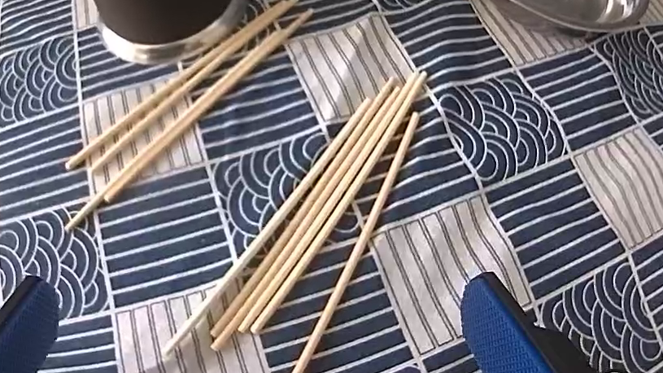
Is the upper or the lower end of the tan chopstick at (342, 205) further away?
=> upper
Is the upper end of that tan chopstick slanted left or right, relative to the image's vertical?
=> right
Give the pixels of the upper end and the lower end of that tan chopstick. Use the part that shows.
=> (425, 74) and (253, 332)
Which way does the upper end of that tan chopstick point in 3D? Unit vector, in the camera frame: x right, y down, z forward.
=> [0.53, -0.77, 0.37]
